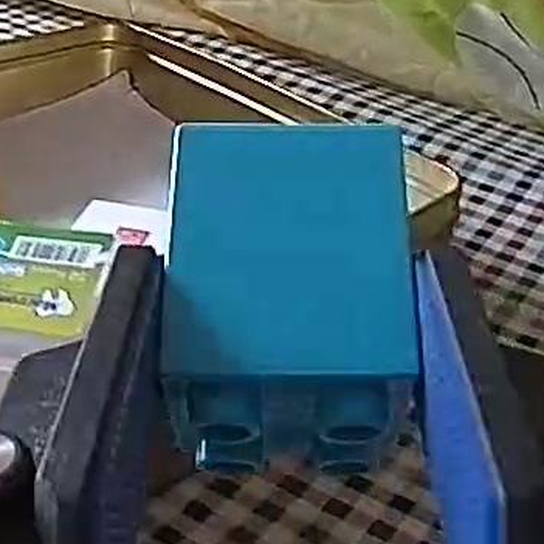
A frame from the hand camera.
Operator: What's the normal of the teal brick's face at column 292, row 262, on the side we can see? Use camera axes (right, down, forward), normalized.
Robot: [-0.03, -0.45, -0.89]
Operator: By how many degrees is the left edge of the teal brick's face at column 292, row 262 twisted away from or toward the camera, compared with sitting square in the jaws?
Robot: 2° away from the camera.
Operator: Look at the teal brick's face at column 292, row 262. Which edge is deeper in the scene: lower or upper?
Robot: The upper edge.
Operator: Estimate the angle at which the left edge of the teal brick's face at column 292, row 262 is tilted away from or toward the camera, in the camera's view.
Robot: 1° away from the camera.
